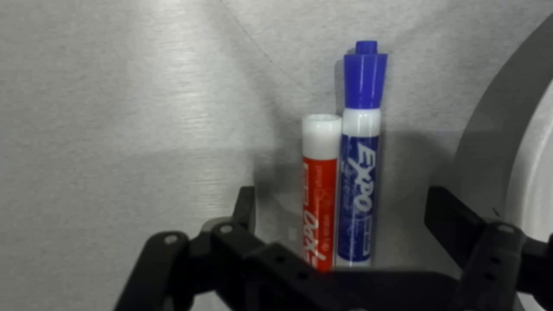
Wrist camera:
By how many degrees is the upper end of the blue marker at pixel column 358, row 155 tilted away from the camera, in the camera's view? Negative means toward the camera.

-17

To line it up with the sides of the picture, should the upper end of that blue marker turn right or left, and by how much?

Turn it left by 3°.

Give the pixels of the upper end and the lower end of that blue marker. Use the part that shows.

column 365, row 41 and column 352, row 268

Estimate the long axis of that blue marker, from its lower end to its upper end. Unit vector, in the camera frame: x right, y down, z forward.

(-0.01, -0.97, -0.26)

